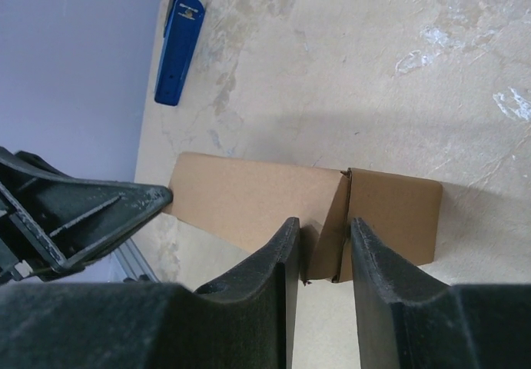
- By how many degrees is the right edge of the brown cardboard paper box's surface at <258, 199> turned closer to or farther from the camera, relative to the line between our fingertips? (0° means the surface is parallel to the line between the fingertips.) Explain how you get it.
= Normal (right, down, forward): (-0.78, -0.26, -0.57)
Line between the fingertips: (0.98, 0.00, -0.19)
Result: 41 deg closer
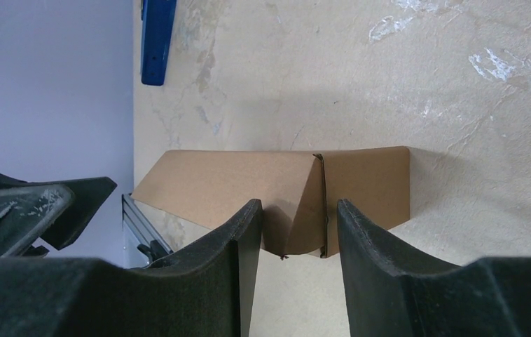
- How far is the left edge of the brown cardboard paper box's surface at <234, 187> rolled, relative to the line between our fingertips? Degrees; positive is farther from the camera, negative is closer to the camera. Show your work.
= Normal (right, down, forward): (-0.69, -0.40, -0.60)
Line between the fingertips: (0.99, 0.00, -0.12)
Result: 38
